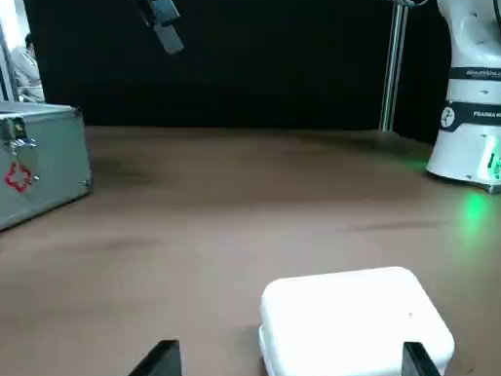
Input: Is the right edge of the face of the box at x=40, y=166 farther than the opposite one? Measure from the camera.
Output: yes
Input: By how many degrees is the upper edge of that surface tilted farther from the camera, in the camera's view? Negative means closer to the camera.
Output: -7
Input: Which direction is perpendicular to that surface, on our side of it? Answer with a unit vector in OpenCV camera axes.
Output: x=0.97, y=0.12, z=-0.23
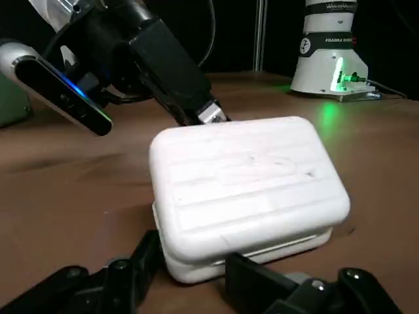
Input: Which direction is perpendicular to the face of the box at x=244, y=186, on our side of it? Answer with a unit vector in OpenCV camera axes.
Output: x=0.15, y=-0.48, z=-0.86
